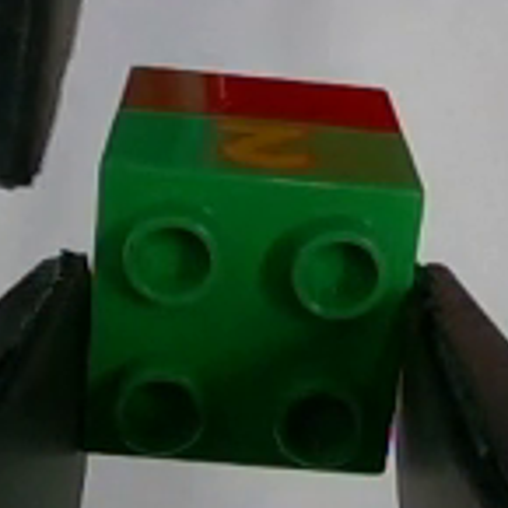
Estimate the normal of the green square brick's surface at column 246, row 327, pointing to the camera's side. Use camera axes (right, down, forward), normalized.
x=-0.02, y=0.32, z=-0.95

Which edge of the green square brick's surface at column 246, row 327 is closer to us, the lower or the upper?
the upper edge

